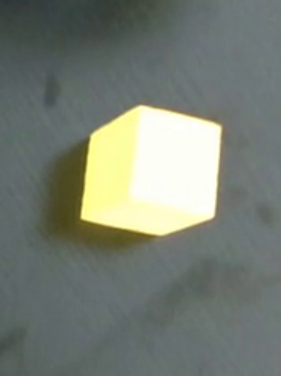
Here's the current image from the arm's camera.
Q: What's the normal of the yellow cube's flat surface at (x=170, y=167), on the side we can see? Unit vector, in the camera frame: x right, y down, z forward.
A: x=0.54, y=-0.23, z=-0.81
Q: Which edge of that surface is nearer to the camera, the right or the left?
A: Left
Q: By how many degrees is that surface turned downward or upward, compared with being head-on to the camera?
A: 17 degrees up
